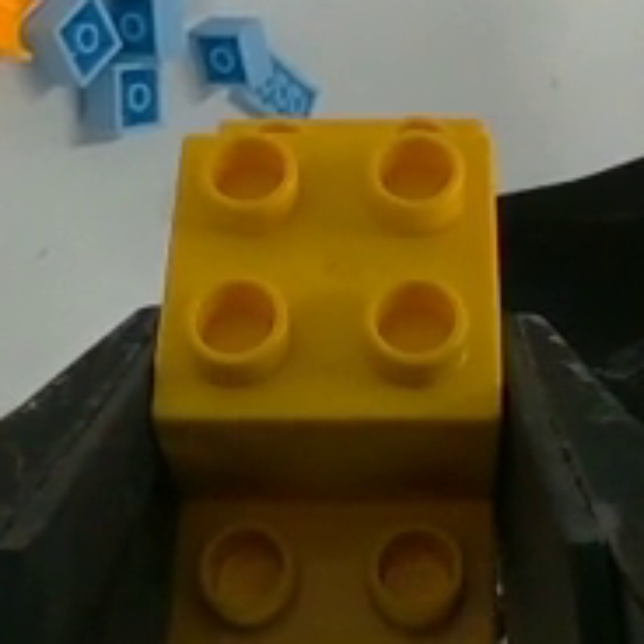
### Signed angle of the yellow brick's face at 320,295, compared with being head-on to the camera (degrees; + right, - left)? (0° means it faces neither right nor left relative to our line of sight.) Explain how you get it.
Normal (right, down, forward): [-0.03, -0.46, -0.89]
Result: -2

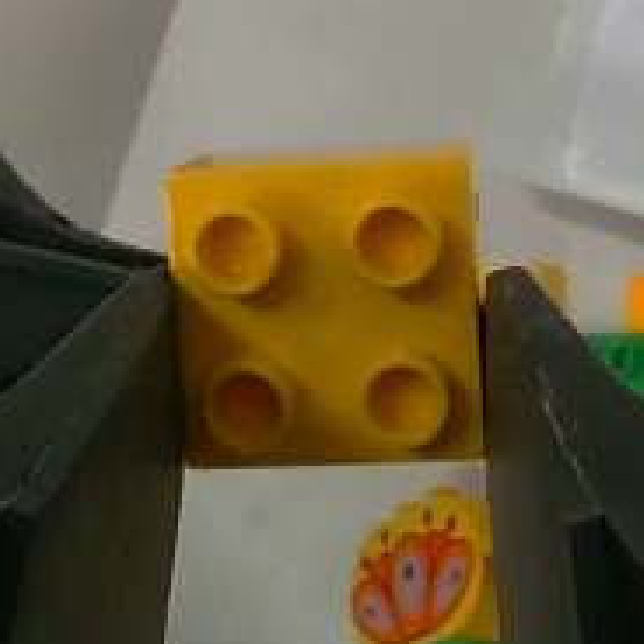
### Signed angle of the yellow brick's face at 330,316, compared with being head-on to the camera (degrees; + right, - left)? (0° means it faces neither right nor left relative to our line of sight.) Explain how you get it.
Normal (right, down, forward): [-0.11, 0.16, -0.98]
Result: -6

